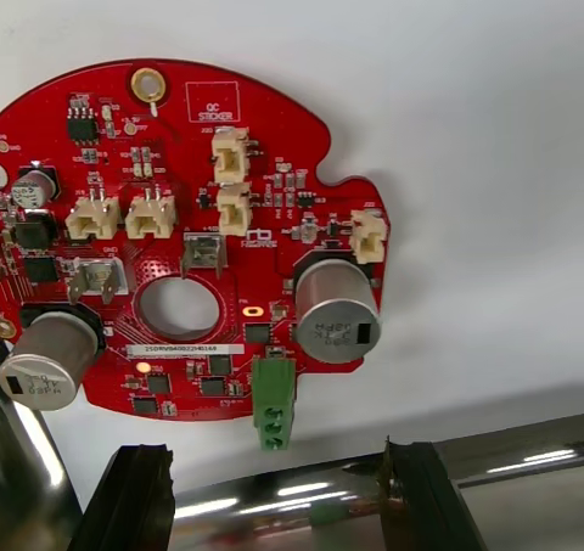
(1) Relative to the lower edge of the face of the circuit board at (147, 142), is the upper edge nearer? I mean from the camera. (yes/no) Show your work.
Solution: Normal (right, down, forward): (0.04, 0.54, -0.84)
Result: yes
